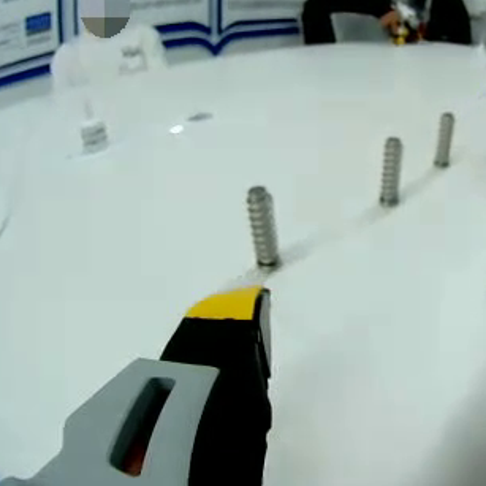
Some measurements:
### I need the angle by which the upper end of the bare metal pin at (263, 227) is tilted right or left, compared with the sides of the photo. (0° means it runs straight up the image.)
9 degrees left

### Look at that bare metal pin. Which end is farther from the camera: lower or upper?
The lower end

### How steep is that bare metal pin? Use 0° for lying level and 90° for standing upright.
89 degrees

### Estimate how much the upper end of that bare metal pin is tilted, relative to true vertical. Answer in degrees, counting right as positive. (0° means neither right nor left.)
0

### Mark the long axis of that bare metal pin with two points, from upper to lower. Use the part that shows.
(257, 187) and (269, 267)

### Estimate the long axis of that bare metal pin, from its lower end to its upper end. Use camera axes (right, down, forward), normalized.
[-0.15, -0.78, -0.61]

